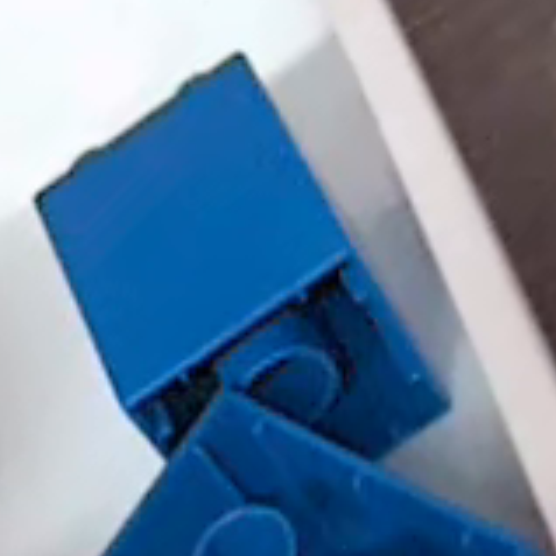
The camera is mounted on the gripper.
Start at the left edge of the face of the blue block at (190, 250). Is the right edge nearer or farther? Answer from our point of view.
nearer
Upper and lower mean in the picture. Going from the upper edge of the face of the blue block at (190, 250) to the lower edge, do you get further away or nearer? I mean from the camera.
nearer
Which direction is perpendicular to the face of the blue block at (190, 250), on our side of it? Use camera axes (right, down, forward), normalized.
x=-0.44, y=-0.57, z=-0.70
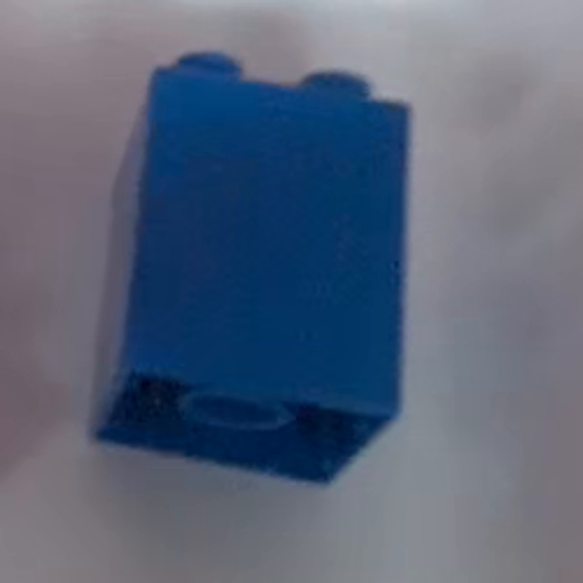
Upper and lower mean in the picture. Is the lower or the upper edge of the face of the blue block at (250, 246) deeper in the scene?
upper
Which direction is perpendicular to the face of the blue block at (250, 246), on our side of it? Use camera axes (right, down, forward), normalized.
x=0.21, y=-0.37, z=-0.90
